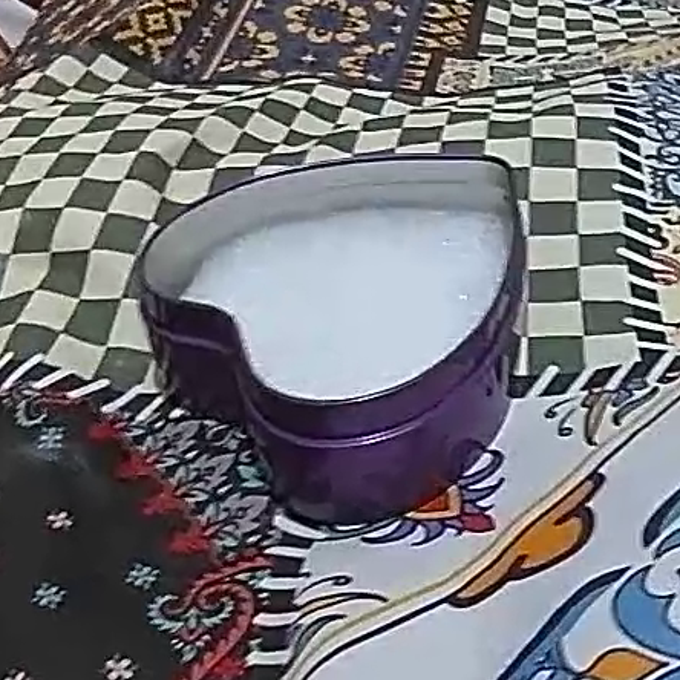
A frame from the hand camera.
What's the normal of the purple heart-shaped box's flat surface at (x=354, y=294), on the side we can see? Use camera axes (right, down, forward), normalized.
(-0.11, -0.77, -0.63)
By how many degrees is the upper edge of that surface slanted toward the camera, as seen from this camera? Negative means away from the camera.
-54
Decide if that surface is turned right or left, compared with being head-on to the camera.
left
